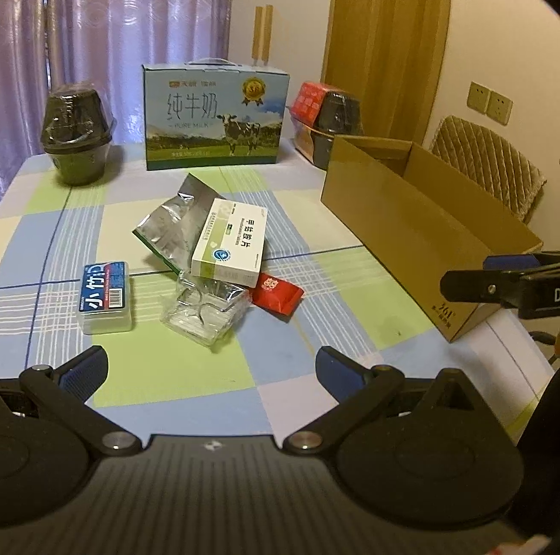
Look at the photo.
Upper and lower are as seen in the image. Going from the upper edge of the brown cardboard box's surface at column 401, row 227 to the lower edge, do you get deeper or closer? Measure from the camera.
deeper
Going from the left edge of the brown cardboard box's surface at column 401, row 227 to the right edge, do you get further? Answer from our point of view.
no
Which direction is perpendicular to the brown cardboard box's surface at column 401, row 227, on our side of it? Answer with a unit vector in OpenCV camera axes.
(-0.88, 0.20, -0.42)
